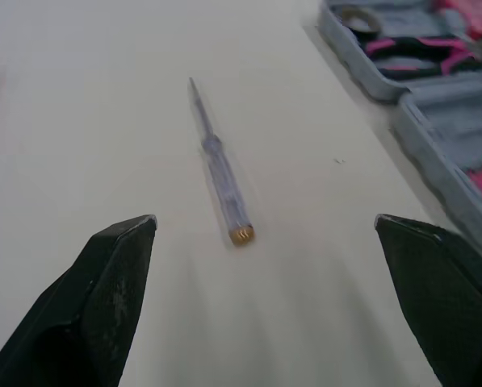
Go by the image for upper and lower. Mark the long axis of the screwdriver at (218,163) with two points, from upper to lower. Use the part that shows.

(189,78) and (245,244)

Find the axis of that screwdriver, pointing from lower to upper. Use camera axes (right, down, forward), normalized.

(-0.30, -0.83, 0.47)

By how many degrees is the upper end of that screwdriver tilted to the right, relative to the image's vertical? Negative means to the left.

-18

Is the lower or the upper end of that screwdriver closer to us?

The lower end

